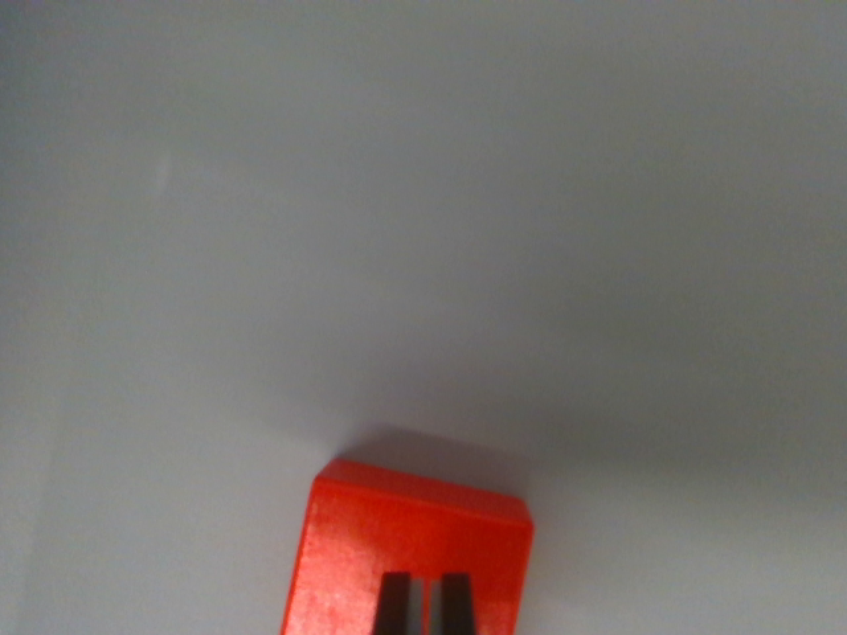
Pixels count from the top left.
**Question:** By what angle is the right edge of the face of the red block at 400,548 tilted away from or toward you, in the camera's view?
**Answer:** 4 degrees toward

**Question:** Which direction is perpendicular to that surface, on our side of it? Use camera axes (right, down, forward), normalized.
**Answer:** x=-0.05, y=0.00, z=-1.00

